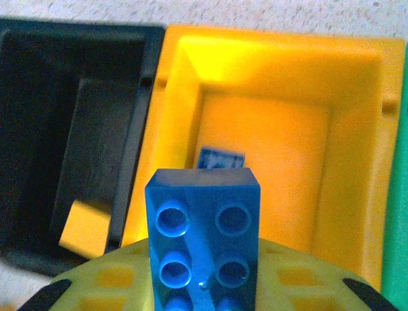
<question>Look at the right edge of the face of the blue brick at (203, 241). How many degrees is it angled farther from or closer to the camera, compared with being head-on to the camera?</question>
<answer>0°</answer>
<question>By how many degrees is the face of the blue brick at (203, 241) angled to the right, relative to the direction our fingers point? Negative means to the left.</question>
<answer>0</answer>
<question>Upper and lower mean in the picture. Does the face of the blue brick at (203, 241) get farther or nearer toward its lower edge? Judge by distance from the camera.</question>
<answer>farther</answer>
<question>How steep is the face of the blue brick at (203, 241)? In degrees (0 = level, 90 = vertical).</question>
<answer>22°</answer>
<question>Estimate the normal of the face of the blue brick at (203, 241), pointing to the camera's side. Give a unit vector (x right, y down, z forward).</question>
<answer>(0.00, 0.19, -0.98)</answer>
